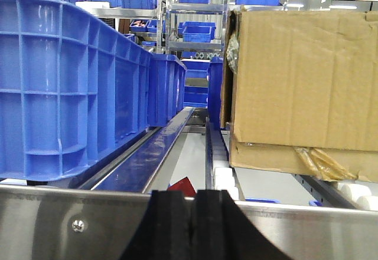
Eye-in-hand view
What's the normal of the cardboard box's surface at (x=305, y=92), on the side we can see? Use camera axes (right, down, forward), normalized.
(-0.17, 0.12, -0.98)
